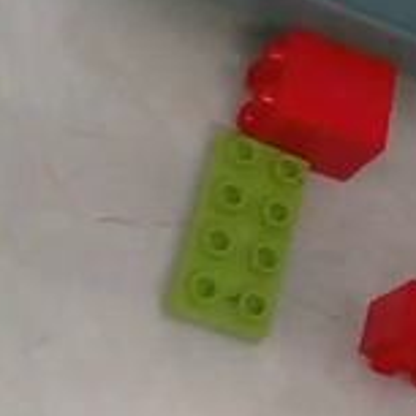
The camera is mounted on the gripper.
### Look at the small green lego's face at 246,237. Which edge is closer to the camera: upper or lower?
lower

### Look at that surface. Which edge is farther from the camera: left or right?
right

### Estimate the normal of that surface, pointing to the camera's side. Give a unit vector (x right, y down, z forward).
x=0.32, y=-0.32, z=-0.89

